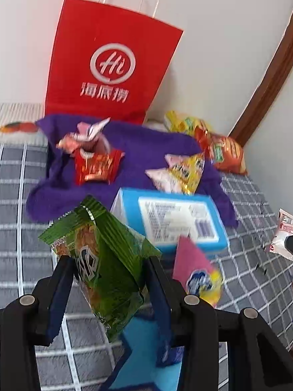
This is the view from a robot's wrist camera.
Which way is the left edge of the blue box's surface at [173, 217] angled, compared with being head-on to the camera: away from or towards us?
Towards

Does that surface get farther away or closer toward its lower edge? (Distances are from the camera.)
Closer

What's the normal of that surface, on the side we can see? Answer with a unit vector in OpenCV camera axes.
(0.40, -0.59, -0.70)

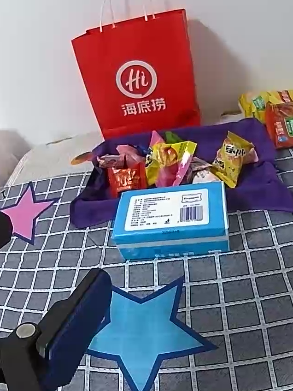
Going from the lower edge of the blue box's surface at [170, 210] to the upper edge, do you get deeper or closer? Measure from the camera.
Deeper

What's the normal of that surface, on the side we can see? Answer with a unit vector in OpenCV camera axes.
(-0.27, -0.68, -0.68)

